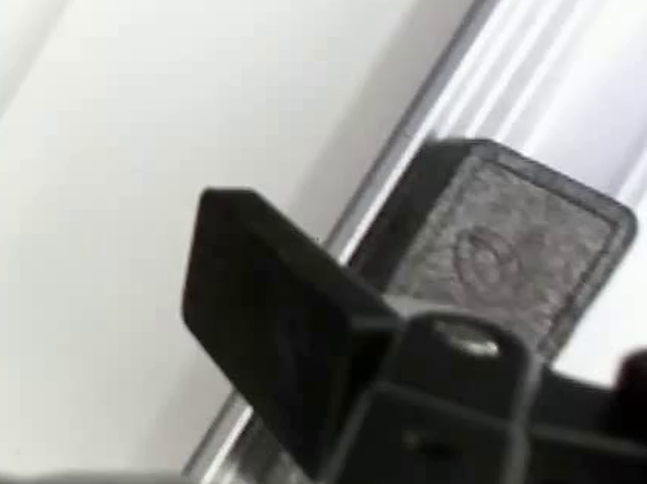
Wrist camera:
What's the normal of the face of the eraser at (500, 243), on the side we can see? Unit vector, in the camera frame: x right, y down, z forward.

[0.35, 0.00, -0.94]

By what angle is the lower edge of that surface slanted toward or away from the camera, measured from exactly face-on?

0°

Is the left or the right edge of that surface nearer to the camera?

The left edge

